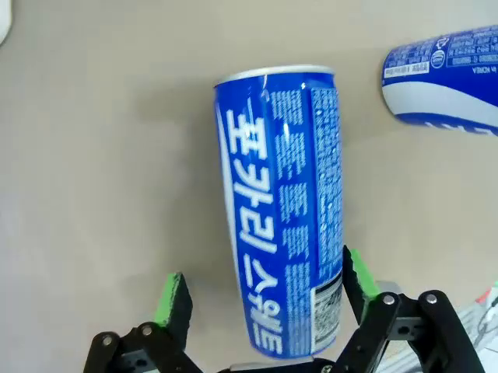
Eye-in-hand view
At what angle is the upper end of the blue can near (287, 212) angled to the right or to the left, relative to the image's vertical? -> 3 degrees left
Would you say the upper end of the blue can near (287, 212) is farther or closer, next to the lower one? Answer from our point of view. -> Closer
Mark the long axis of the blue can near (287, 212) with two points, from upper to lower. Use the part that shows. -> (276, 67) and (292, 358)
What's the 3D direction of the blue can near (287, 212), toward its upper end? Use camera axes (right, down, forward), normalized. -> x=-0.09, y=-0.97, z=-0.22
